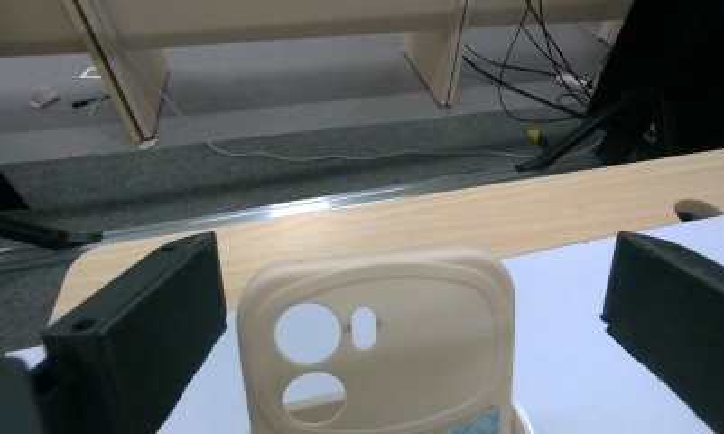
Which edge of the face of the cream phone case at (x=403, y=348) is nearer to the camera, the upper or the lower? upper
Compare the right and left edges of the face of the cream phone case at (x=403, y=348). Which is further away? right
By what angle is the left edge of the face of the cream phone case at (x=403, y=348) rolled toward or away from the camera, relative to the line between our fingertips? toward by 7°
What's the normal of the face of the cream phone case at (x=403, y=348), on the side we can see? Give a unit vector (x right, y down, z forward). (0.07, 0.20, -0.98)
